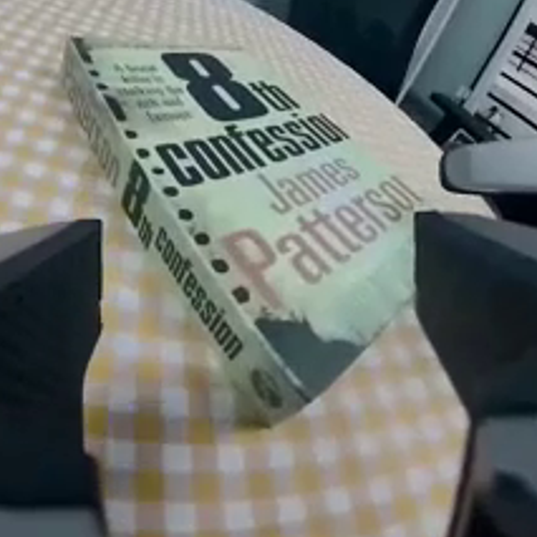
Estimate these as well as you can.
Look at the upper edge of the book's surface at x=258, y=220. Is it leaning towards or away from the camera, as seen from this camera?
away from the camera
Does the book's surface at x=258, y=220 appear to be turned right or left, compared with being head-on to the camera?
right
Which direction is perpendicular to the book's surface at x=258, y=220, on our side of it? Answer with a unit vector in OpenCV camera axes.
[0.39, -0.54, -0.75]
